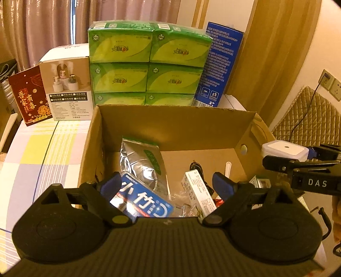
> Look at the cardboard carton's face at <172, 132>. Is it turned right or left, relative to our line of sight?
Right
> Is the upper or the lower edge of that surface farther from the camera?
Lower
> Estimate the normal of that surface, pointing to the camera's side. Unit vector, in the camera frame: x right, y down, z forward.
(0.17, 0.74, -0.65)
